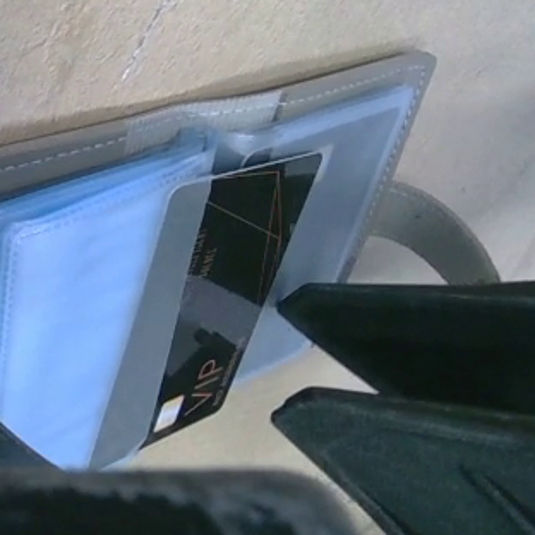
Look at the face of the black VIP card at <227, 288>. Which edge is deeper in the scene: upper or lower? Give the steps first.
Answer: Normal (right, down, forward): (0.75, 0.48, -0.45)
Result: The lower edge
